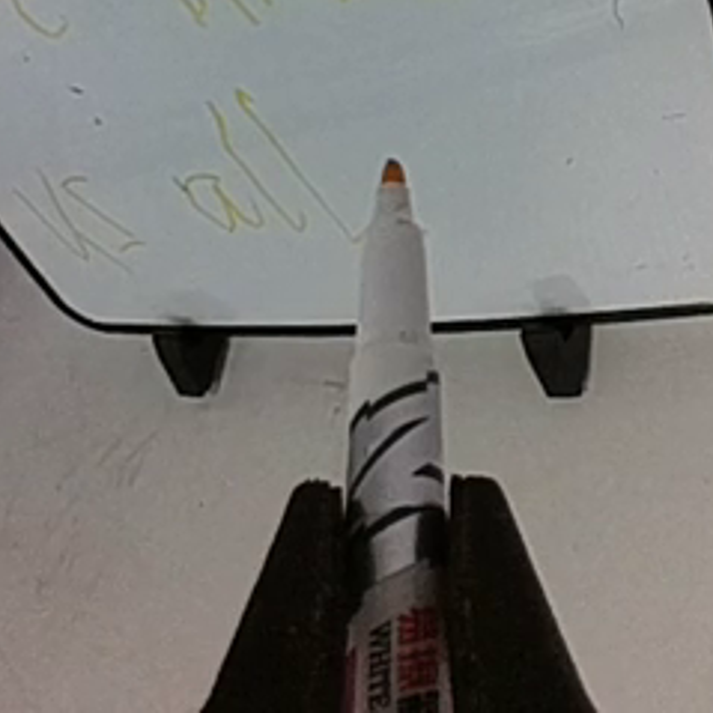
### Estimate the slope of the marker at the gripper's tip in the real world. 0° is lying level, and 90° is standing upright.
24°

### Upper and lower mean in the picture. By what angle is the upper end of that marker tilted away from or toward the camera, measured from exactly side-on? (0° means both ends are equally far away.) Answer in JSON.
{"direction": "away", "degrees": 47}

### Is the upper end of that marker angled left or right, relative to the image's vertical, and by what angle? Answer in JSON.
{"direction": "none", "degrees": 0}

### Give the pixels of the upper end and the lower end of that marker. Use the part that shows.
(396,159) and (397,712)

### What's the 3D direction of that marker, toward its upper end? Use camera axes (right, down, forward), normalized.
x=0.03, y=-0.68, z=0.73

